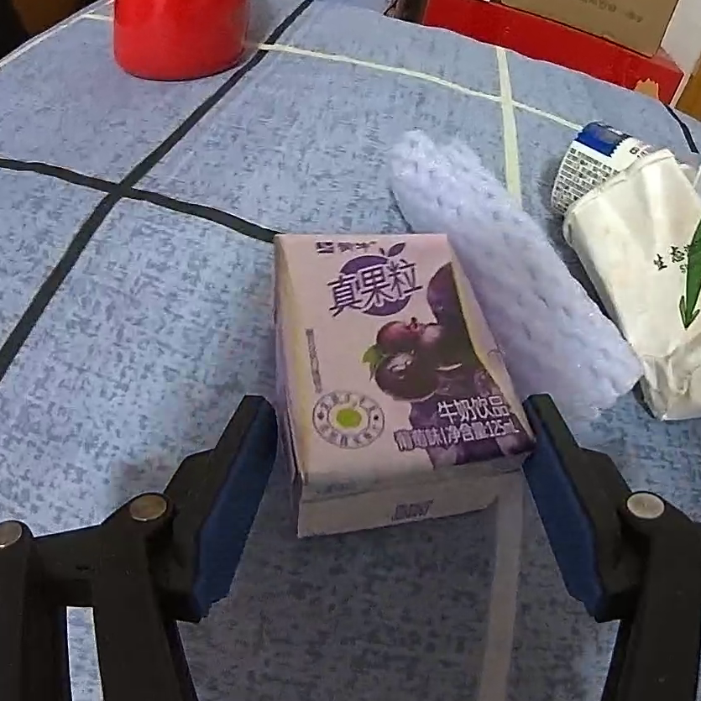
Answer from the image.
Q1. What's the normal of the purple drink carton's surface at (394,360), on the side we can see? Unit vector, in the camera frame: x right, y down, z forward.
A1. (0.08, -0.58, -0.81)

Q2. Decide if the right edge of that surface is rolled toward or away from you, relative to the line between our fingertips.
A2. Away

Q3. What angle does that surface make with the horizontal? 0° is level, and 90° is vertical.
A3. 3 degrees

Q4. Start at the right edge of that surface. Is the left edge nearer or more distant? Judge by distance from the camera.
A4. Nearer

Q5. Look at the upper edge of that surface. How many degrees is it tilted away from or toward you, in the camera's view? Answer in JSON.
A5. {"direction": "away", "degrees": 35}

